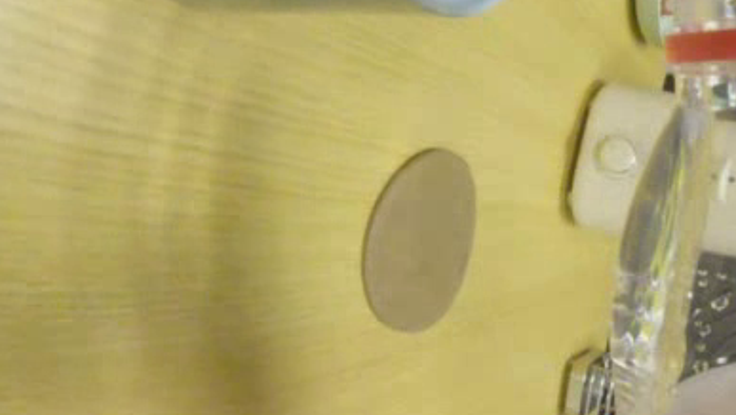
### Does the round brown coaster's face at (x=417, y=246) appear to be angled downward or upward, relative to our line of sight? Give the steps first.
Normal (right, down, forward): (0.74, 0.13, -0.66)
Result: down

